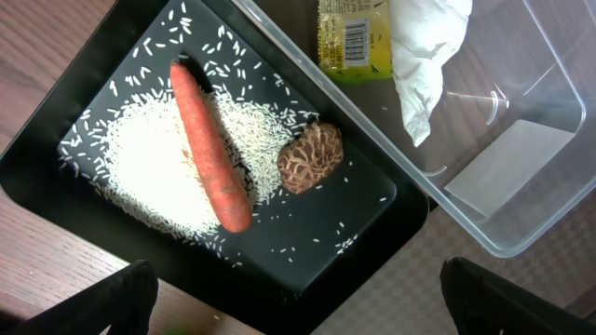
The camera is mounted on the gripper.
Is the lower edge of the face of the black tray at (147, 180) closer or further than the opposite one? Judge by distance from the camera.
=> further
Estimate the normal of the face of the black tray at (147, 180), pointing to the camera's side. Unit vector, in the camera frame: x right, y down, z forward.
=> x=0.18, y=0.34, z=-0.92
